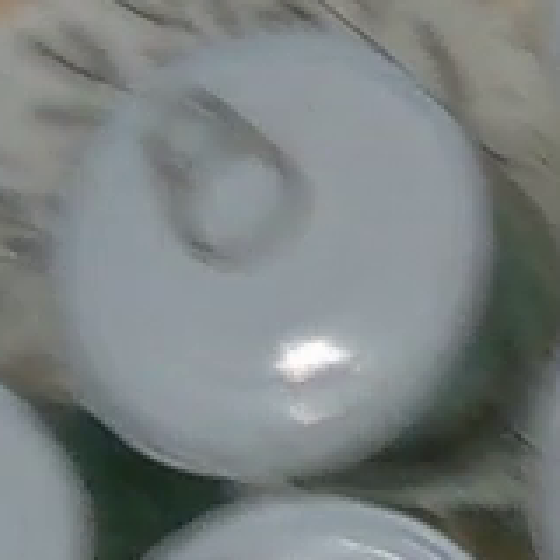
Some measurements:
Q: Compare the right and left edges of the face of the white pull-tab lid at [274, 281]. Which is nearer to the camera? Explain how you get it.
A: Normal (right, down, forward): [-0.35, -0.19, -0.92]
Result: the right edge
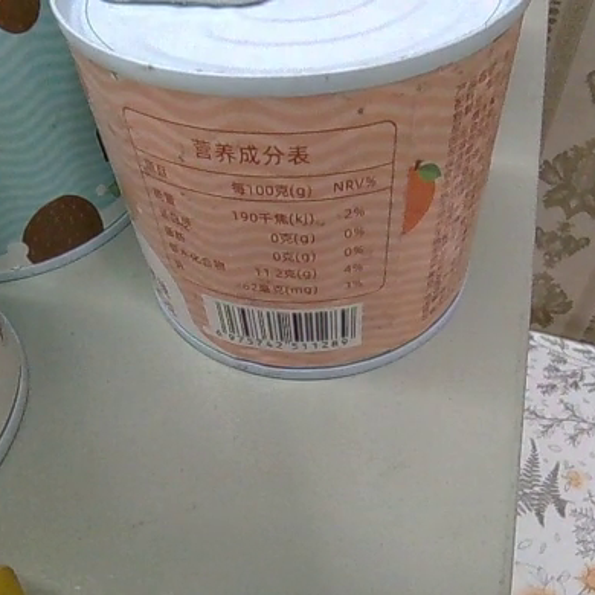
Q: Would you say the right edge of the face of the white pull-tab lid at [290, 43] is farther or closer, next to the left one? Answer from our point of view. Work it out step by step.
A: Normal (right, down, forward): [-0.08, -0.70, -0.71]
Result: closer
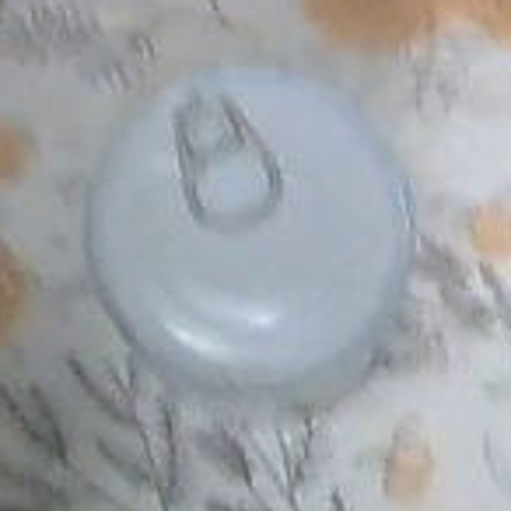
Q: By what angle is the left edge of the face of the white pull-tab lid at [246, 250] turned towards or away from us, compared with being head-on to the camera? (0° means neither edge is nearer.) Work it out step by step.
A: Normal (right, down, forward): [-0.08, -0.19, -0.98]
Result: away from us by 5°
